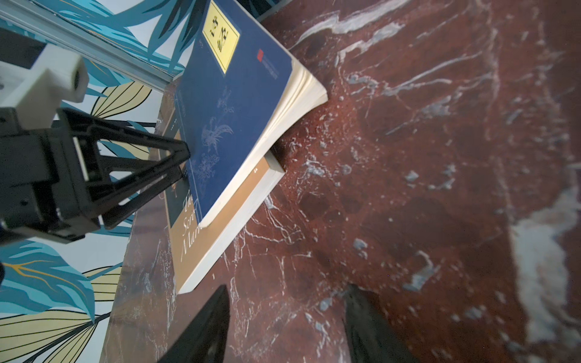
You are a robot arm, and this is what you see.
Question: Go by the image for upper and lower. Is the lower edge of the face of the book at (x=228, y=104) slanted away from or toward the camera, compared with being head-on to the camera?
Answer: toward

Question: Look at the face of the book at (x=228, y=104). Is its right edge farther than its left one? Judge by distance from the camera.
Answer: no

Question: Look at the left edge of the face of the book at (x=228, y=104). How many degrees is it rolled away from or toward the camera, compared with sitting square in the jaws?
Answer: away by 44°

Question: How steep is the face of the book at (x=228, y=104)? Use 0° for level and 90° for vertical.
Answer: 5°

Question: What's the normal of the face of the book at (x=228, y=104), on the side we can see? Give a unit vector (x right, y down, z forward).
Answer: (-0.68, -0.12, -0.73)

